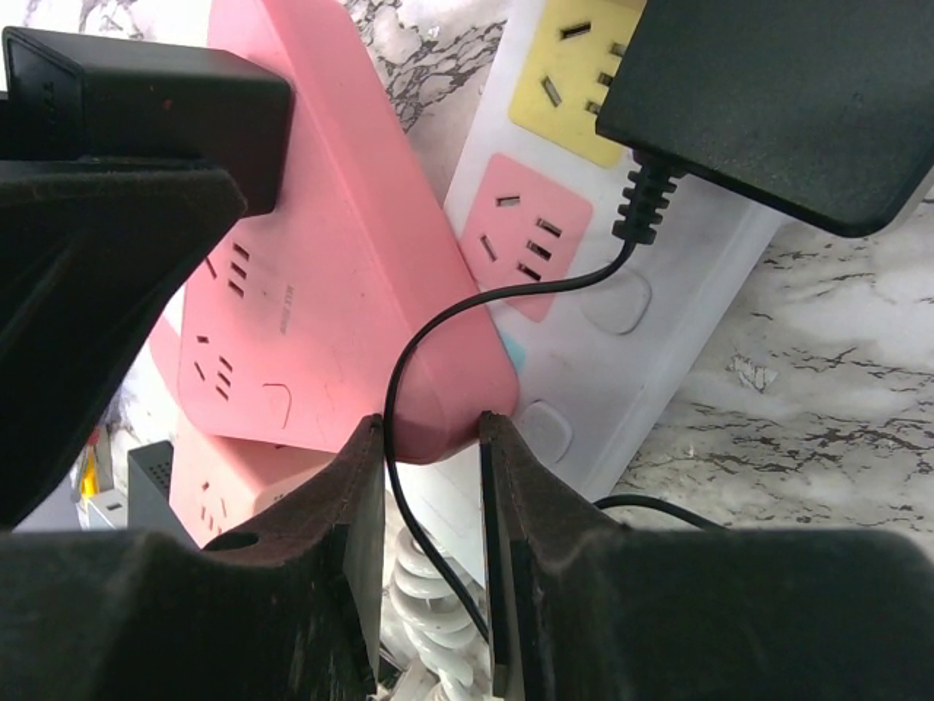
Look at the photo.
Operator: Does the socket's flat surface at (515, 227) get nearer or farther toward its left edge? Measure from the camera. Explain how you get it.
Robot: Normal (right, down, forward): (-0.56, 0.26, -0.79)
Result: Farther
